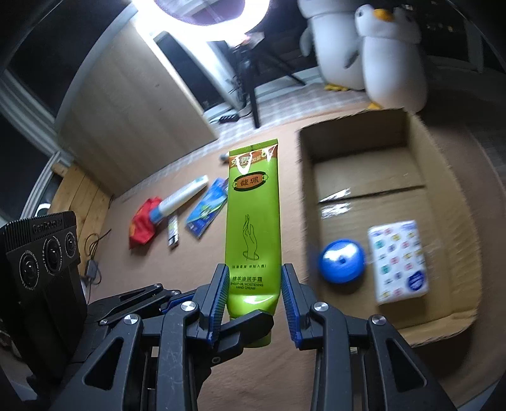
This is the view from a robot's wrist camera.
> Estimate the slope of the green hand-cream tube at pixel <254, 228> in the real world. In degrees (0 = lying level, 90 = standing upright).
8°
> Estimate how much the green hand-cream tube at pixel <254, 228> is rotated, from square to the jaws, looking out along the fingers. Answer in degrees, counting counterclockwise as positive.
1
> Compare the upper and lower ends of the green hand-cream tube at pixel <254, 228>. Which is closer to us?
The lower end
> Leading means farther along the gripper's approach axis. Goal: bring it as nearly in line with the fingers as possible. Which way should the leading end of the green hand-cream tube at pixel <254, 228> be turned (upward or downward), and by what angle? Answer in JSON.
{"turn": "down", "degrees": 56}
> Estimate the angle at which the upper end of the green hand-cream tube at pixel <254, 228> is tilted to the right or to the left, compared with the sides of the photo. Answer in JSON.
{"direction": "none", "degrees": 0}
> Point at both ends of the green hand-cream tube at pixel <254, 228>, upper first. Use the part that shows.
<253, 138> and <254, 318>
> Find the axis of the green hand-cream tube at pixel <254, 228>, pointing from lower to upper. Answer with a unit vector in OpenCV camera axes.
(0.00, -0.92, 0.38)
